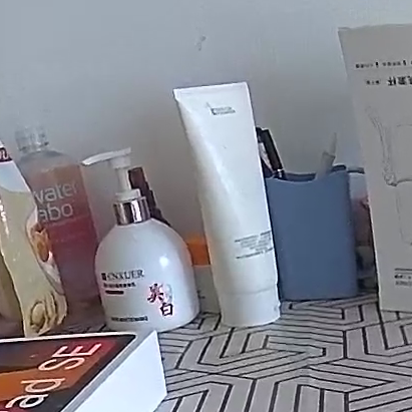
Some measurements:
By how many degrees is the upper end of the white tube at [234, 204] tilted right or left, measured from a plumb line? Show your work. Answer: Ends: upper [208, 84]; lower [255, 326]
Axis, lower to upper (right, down, forward): x=-0.17, y=-0.98, z=-0.07
Up: x=-0.16, y=-0.98, z=-0.13
Result: 1° left
